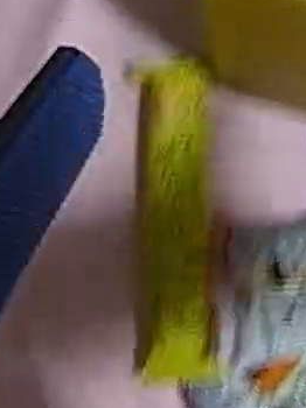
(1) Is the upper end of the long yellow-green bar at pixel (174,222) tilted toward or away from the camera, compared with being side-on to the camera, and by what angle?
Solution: 9° away
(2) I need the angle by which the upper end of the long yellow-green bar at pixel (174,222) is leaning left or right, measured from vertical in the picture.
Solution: 0°
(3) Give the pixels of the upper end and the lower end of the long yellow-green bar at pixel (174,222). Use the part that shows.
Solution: (176,59) and (179,383)
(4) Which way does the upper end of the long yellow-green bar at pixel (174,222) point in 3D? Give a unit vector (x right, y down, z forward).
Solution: x=0.04, y=-0.98, z=0.17
